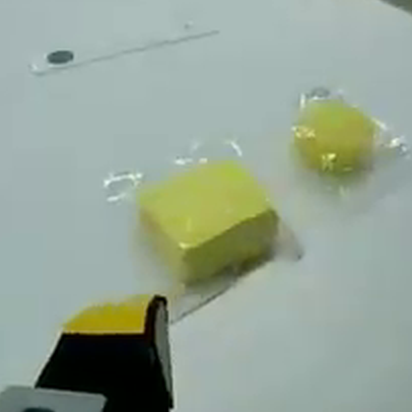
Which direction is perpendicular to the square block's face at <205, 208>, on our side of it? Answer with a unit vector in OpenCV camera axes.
(0.00, -0.69, -0.72)
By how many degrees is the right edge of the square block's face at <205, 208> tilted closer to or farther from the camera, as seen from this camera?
0 degrees
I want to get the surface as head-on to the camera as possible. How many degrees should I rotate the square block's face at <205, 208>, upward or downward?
turn it 44 degrees downward
